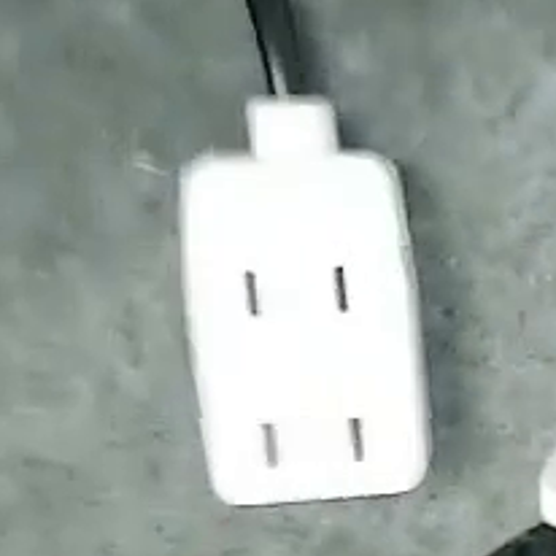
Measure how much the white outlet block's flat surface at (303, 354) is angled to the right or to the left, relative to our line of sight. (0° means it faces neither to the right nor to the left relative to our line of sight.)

10° to the left.

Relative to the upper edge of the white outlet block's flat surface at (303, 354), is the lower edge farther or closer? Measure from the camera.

Farther.

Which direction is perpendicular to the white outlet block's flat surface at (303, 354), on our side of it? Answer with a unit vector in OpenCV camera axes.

x=-0.19, y=0.12, z=-0.97

